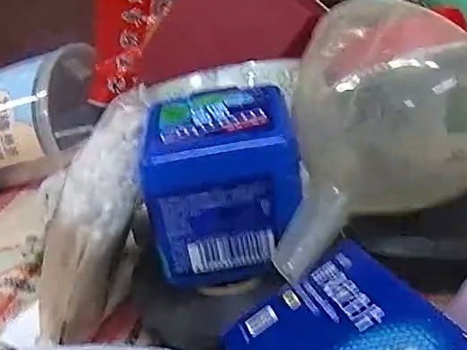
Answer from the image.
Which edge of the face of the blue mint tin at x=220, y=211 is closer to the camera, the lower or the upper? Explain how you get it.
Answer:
Normal (right, down, forward): [0.03, 0.46, -0.89]
Result: the upper edge
